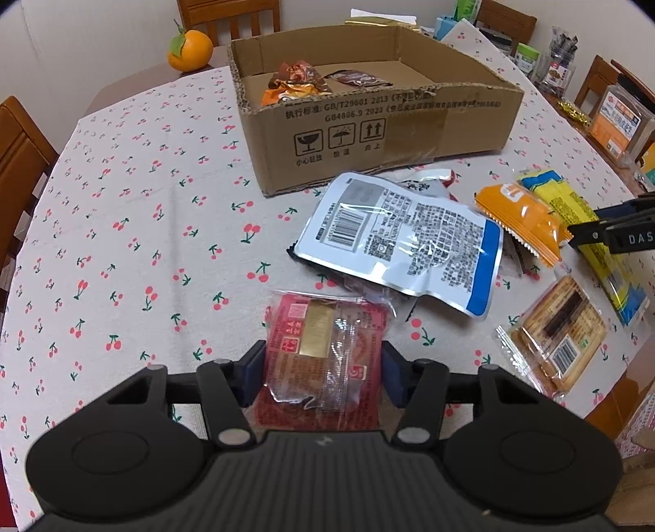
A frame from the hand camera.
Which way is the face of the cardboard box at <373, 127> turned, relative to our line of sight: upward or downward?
down
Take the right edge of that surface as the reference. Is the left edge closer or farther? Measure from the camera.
closer
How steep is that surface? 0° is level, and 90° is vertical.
90°
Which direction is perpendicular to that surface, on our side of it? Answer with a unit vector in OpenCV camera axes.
[0.33, 0.80, -0.51]
